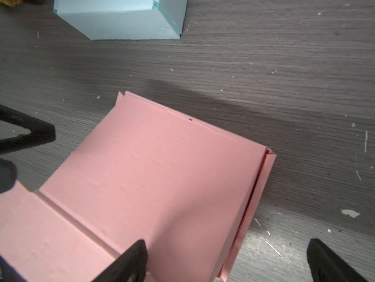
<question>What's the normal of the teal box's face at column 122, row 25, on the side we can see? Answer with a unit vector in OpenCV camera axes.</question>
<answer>[-0.21, 0.98, -0.04]</answer>
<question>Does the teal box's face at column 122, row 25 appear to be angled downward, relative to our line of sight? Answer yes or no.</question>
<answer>yes</answer>
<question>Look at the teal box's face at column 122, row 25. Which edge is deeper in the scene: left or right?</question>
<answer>the left edge</answer>
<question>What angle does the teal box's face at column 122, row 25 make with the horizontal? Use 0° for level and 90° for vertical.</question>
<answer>86 deg</answer>
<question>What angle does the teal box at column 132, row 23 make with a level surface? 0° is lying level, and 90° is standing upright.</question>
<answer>4 deg</answer>
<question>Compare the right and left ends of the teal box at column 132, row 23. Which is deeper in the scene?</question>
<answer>the left end</answer>
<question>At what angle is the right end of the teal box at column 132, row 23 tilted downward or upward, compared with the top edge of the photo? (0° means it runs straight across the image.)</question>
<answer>0 deg</answer>
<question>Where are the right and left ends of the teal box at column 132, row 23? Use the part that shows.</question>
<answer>column 189, row 23 and column 59, row 23</answer>
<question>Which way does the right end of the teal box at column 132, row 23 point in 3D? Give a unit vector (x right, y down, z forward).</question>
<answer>[0.87, 0.15, -0.47]</answer>
